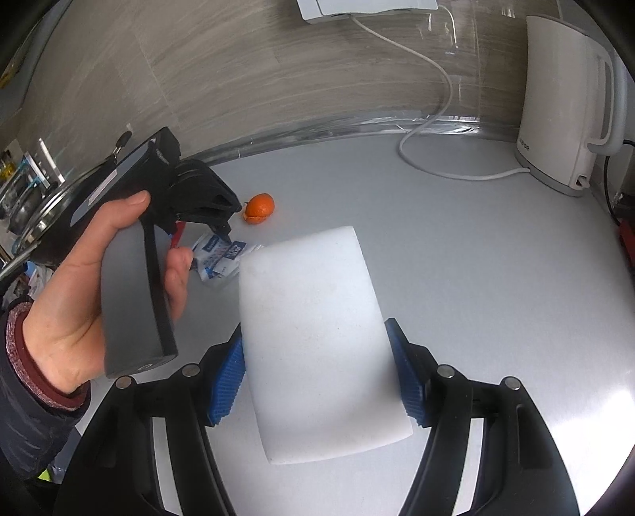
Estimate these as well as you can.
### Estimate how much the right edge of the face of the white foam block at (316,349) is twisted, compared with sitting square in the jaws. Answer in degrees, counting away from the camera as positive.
-8

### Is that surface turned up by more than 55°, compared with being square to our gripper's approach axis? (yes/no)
no

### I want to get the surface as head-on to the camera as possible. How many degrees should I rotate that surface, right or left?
turn it 7° right

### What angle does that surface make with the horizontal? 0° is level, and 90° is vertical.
13°

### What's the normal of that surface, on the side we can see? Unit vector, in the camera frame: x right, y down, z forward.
[-0.13, -0.47, -0.88]

